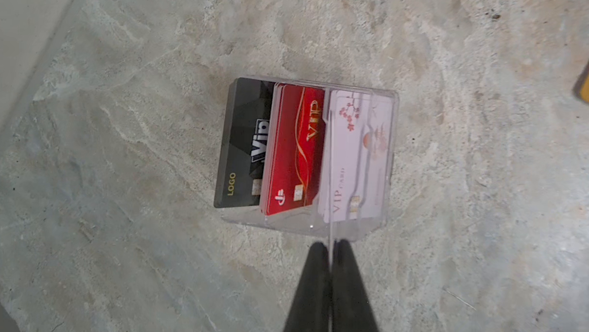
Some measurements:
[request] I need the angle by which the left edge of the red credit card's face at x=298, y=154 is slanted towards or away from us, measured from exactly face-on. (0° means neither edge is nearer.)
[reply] 40 degrees towards us
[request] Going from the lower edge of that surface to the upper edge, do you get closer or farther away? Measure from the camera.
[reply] closer
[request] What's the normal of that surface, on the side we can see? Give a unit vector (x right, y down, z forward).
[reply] [0.62, 0.23, -0.75]
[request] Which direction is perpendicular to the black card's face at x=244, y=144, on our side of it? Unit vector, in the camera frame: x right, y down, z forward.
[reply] [0.42, 0.22, -0.88]
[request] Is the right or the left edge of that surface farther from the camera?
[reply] the right edge
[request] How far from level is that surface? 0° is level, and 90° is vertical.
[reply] 45 degrees
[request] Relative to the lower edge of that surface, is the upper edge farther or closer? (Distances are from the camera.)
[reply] closer
